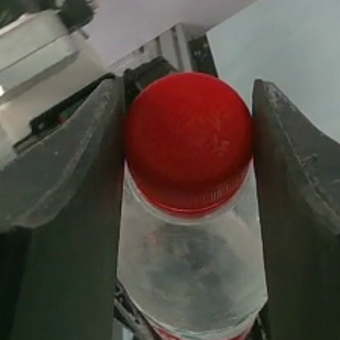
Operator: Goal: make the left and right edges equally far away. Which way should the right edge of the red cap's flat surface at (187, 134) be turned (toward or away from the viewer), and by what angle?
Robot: 0 deg.
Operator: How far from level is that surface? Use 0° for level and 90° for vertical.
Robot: 42 deg.
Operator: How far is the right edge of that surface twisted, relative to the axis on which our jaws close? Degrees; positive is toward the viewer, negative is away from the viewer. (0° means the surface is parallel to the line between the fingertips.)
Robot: -2
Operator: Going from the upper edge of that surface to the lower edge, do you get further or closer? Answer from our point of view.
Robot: Closer.
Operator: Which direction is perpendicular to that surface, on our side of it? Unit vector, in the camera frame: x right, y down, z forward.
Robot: [-0.02, -0.20, -0.98]
